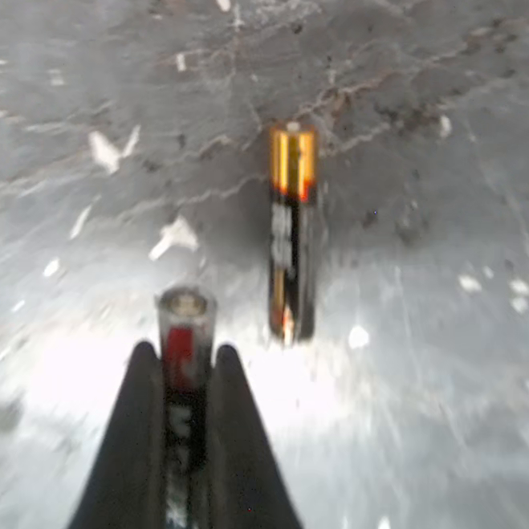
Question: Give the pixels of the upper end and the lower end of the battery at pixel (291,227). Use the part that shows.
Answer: (292,121) and (289,343)

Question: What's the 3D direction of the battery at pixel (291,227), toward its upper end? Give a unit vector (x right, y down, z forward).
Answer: x=0.03, y=-0.92, z=-0.39

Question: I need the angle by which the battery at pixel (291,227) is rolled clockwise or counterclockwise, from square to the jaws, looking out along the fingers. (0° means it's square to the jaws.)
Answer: 0 degrees

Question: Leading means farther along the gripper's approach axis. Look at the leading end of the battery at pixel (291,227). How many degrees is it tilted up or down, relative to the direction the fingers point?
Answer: 67 degrees up

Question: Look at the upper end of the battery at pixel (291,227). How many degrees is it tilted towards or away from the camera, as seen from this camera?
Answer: 20 degrees towards the camera

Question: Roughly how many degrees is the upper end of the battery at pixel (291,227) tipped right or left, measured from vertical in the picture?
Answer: 1 degree right

